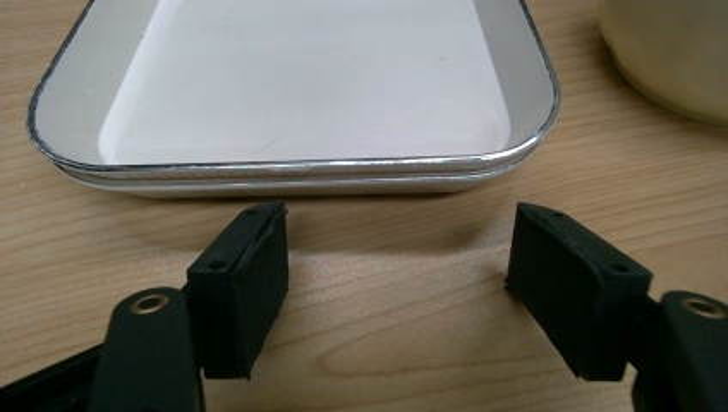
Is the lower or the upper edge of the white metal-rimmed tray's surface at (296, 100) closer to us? lower
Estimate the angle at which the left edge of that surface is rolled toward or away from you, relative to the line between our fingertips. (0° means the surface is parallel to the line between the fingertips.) 0 degrees
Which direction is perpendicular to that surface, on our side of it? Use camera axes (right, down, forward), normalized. [-0.01, -0.49, -0.87]
